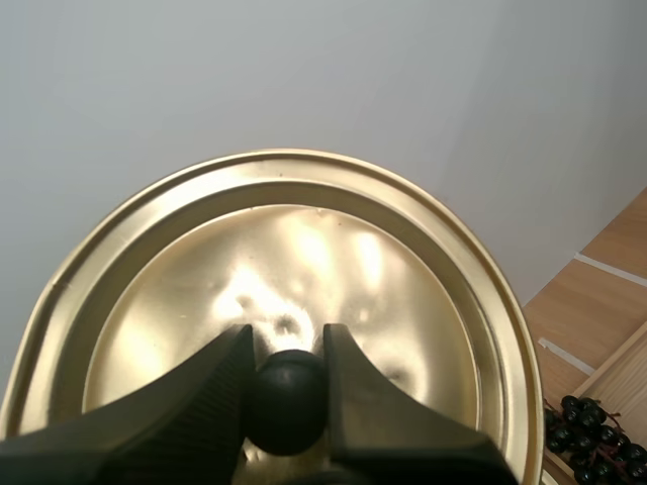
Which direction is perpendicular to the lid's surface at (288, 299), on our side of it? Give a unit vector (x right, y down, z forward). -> [0.04, -0.19, -0.98]
